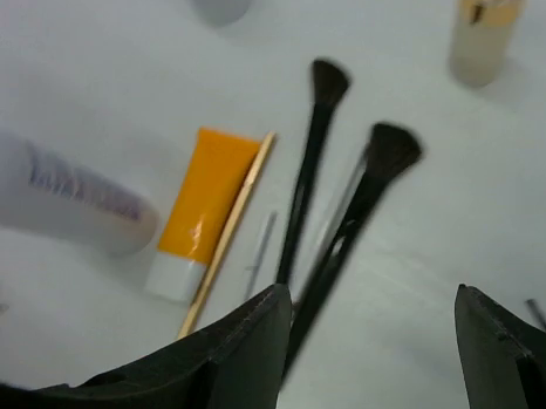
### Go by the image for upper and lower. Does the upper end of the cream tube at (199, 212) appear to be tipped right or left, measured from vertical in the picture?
Right.

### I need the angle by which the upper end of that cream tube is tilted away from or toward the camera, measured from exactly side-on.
Away by 5°.

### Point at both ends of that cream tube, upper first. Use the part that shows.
(232, 130) and (166, 297)

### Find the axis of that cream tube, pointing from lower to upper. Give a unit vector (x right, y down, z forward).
(0.34, -0.93, 0.15)

